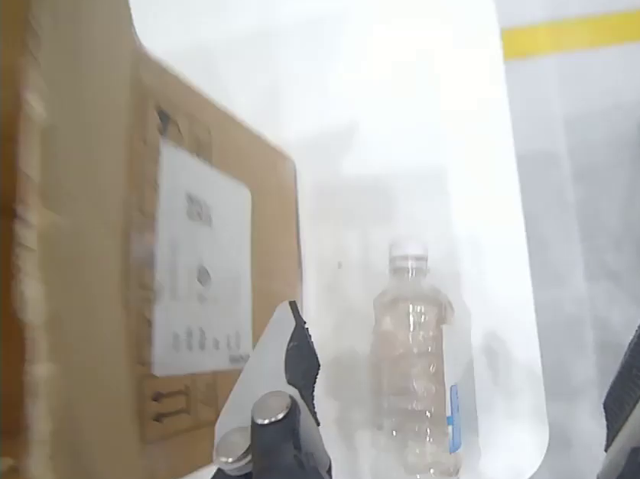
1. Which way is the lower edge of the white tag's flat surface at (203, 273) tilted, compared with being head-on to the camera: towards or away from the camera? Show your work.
Normal (right, down, forward): (0.91, -0.11, -0.39)
Result: towards
